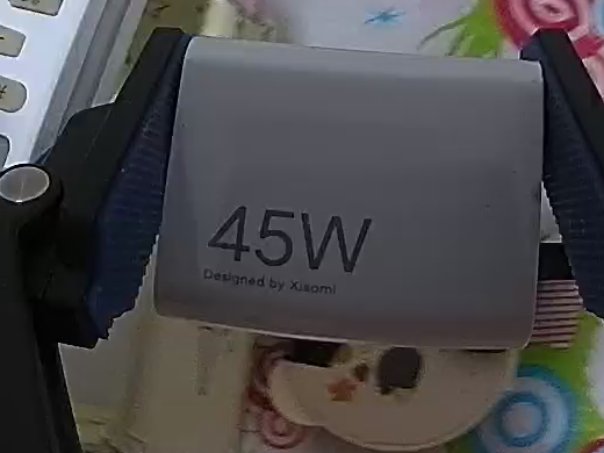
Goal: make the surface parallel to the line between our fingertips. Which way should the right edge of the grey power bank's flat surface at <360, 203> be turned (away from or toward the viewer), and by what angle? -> Turn it away from the viewer by 6°.
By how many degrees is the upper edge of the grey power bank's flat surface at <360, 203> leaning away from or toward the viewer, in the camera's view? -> Away by 1°.
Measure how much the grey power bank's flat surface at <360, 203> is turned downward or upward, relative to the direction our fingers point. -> Up by 43°.
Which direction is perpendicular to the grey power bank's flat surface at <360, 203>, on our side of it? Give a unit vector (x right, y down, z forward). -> [-0.17, 0.01, -0.99]
